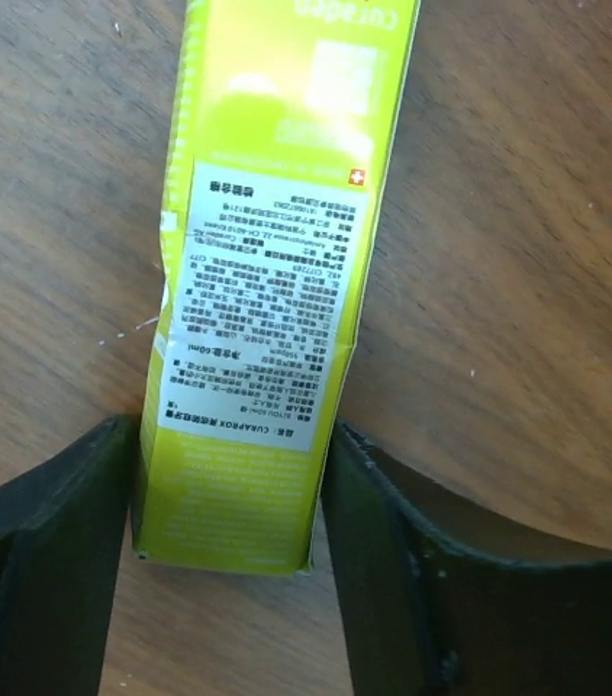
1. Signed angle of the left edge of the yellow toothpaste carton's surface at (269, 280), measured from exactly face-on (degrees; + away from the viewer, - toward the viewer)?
-4
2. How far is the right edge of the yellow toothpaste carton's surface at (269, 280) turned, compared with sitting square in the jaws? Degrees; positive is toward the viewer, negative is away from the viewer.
0
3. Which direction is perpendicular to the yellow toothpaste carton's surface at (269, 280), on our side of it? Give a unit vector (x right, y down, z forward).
[0.12, 0.22, -0.97]
